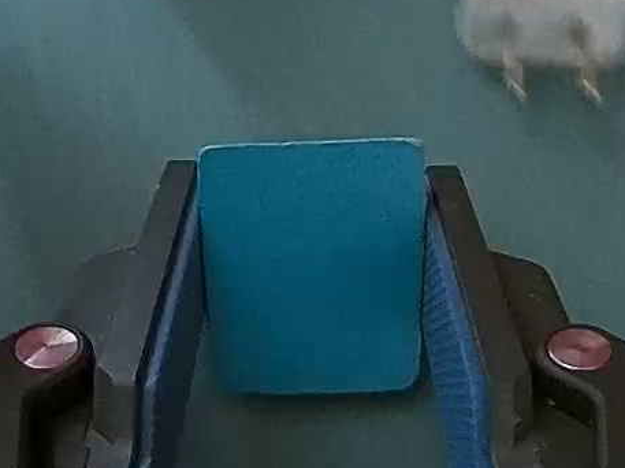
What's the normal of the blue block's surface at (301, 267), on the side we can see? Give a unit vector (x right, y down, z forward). (-0.02, 0.39, -0.92)
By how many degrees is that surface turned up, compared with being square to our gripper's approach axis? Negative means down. 10
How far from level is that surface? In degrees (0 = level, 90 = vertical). 46°
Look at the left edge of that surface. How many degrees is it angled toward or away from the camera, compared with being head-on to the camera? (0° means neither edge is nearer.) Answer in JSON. {"direction": "away", "degrees": 2}
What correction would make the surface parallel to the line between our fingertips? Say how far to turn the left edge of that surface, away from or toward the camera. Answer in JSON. {"turn": "toward", "degrees": 1}
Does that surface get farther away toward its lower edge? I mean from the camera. Yes
